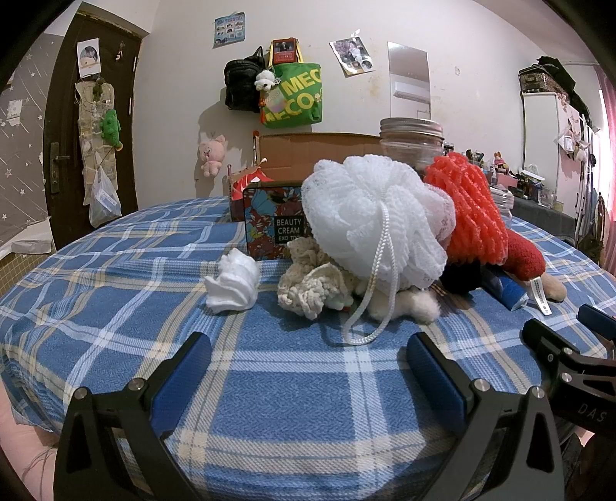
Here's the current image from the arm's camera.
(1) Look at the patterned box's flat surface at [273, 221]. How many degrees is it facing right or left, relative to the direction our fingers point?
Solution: 6 deg right
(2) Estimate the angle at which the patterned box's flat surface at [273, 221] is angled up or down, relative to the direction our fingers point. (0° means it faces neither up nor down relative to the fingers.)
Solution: 11 deg down
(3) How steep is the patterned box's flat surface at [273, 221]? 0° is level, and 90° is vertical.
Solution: 89 deg
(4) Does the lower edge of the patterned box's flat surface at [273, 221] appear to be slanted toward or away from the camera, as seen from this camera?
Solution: Away
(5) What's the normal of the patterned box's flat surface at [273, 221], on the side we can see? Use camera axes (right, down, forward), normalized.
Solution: (0.12, 0.38, -0.92)
